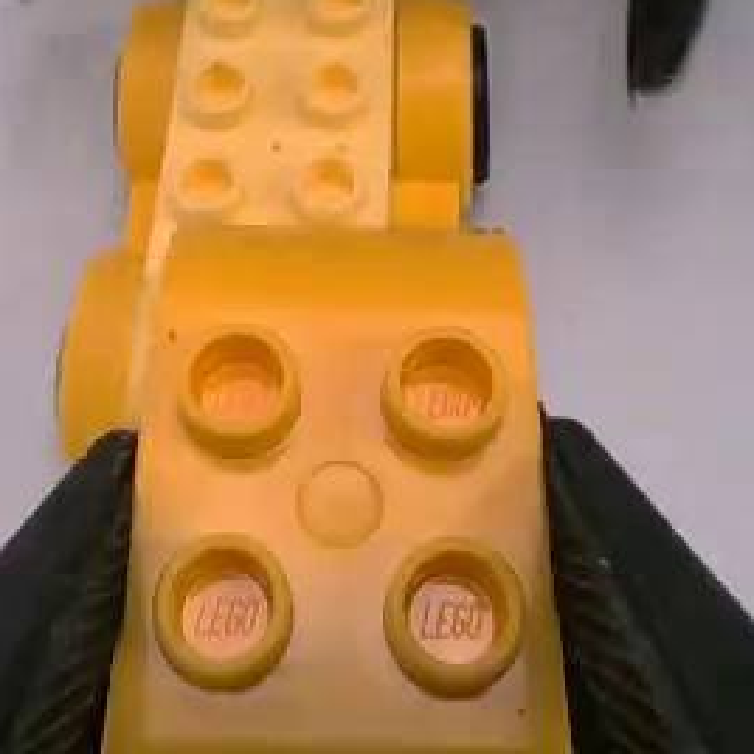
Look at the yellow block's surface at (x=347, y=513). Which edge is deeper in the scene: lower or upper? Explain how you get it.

Normal (right, down, forward): (0.05, -0.35, -0.94)
Result: upper

